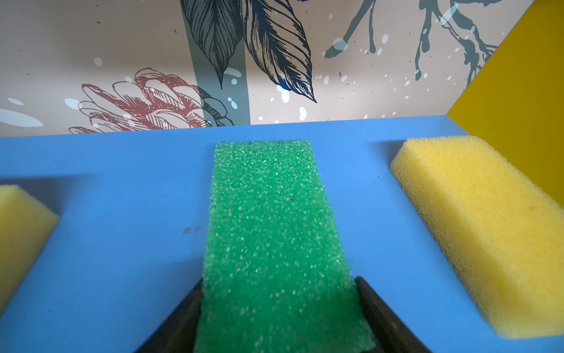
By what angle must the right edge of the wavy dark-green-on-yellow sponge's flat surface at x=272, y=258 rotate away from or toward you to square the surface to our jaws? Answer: Turn it 4 degrees toward me.
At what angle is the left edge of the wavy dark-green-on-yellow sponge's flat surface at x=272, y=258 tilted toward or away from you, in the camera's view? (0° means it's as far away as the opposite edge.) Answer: 3 degrees toward.
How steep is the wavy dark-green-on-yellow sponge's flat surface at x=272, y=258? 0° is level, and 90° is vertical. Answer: 2 degrees.
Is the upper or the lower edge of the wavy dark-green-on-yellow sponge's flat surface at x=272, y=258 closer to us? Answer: Lower.
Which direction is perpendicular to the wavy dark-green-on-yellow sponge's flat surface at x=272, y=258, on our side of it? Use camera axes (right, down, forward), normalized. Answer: [0.09, -0.67, -0.74]
